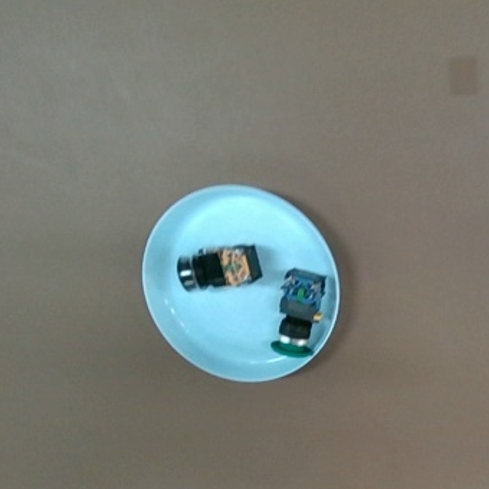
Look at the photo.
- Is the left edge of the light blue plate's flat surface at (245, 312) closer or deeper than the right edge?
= Deeper
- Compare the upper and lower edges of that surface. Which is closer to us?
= Upper
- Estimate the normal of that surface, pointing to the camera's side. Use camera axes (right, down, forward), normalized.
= (-0.34, 0.13, -0.93)
